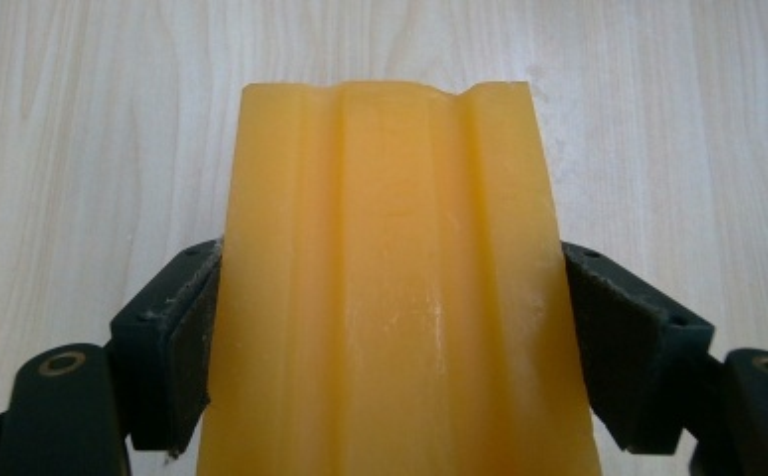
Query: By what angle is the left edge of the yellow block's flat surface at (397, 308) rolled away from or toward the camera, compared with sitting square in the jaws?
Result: 1 degree away
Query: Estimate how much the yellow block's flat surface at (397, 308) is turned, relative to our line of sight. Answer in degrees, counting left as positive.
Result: -6
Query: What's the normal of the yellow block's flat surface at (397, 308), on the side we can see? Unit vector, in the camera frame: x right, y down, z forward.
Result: [0.07, -0.25, -0.96]
